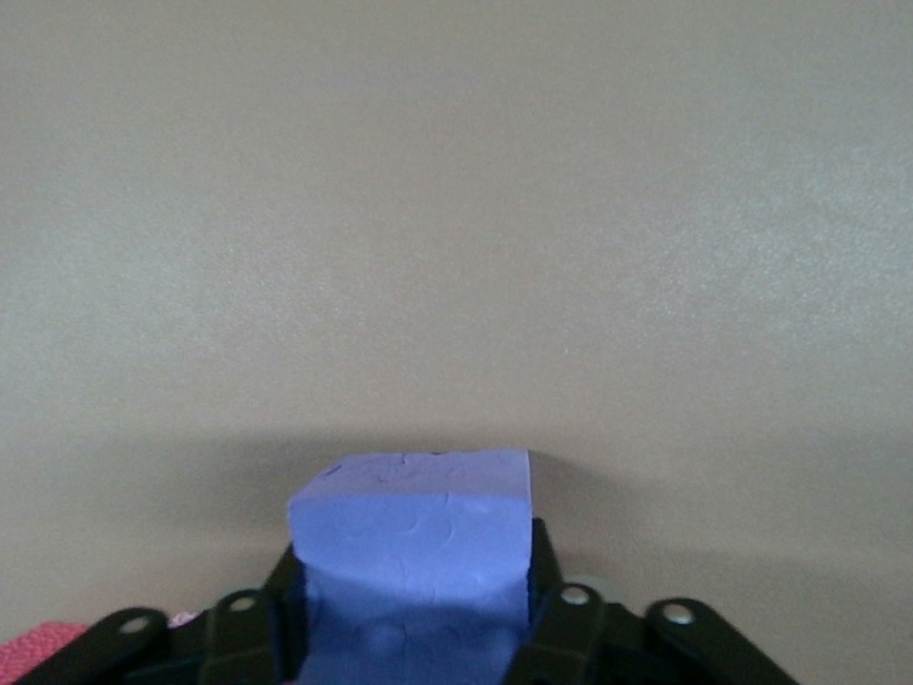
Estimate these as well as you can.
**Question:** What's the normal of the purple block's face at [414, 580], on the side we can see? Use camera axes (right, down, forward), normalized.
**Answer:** [-0.10, -0.01, -1.00]

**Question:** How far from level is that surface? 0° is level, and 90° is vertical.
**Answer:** 5°.

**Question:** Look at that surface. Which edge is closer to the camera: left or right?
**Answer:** Right.

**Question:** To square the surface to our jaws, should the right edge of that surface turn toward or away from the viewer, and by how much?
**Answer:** Turn it away from the viewer by 6°.

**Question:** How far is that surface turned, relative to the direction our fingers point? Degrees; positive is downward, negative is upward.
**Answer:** -7

